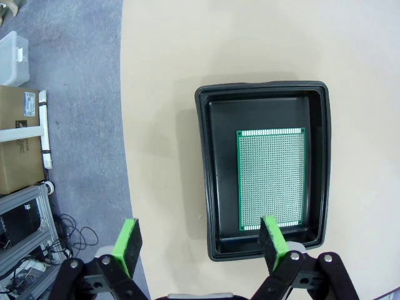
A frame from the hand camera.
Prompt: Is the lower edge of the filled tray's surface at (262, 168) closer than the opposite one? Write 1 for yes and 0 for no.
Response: 0

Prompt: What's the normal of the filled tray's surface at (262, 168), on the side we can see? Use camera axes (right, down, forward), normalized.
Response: x=-0.06, y=0.15, z=-0.99

